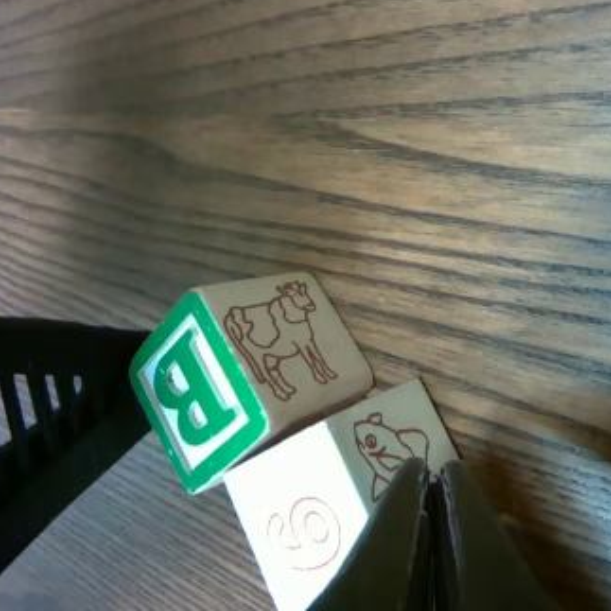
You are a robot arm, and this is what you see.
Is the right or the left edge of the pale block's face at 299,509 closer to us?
Right.

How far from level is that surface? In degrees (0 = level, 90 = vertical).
4 deg.

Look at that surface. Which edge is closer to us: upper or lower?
Upper.

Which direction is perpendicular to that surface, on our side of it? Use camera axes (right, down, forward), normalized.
(-0.65, 0.08, -0.76)

